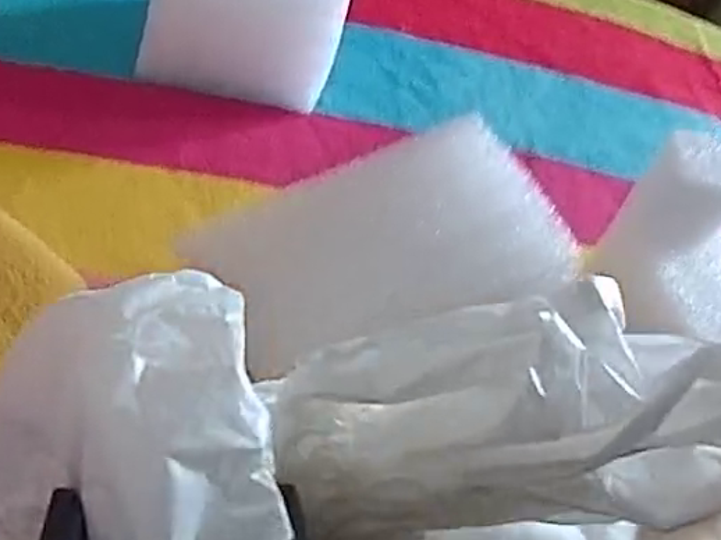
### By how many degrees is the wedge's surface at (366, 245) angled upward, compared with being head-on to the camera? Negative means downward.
29

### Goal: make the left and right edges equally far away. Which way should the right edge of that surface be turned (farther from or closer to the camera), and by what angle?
Turn it 4 degrees farther from the camera

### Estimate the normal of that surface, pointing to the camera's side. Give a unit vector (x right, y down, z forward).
x=-0.07, y=-0.46, z=-0.88

